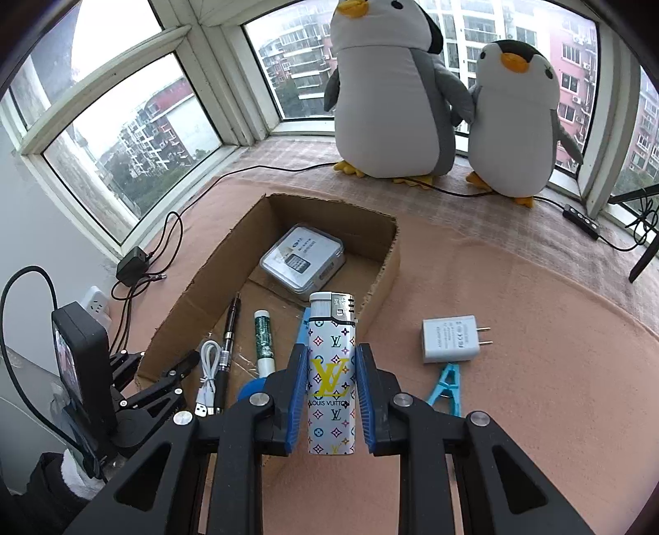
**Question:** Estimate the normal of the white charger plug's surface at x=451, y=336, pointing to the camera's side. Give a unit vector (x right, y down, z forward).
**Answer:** [-0.25, -0.57, -0.78]

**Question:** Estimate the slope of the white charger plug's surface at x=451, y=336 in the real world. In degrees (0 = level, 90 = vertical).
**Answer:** 1°.

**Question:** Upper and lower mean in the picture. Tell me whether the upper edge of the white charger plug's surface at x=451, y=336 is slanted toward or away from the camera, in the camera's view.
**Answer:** Away.

